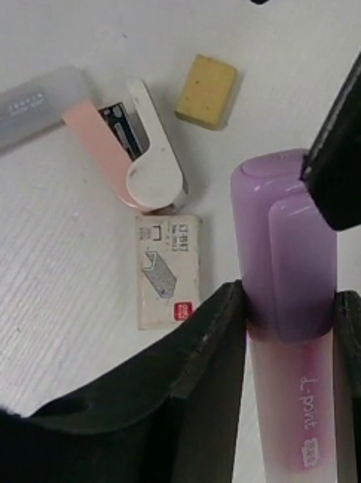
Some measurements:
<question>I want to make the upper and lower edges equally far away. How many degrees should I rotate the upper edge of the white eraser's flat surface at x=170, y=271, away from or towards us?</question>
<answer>Turn it 3 degrees towards us</answer>
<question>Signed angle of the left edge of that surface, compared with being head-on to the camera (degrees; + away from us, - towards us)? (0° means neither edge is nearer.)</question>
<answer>5</answer>
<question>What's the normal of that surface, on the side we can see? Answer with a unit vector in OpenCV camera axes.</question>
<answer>[-0.06, -0.10, -0.99]</answer>
